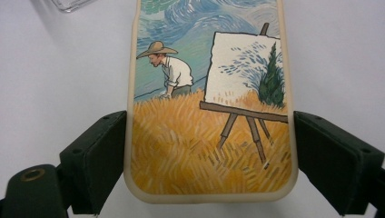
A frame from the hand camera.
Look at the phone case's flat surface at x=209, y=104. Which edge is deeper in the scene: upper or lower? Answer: The upper edge.
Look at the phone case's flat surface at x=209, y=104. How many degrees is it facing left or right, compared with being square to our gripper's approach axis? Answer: 2° left.
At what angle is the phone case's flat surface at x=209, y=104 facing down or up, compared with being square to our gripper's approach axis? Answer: 29° up.
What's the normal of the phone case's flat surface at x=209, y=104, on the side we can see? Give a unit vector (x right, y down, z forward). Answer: (-0.02, -0.19, -0.98)
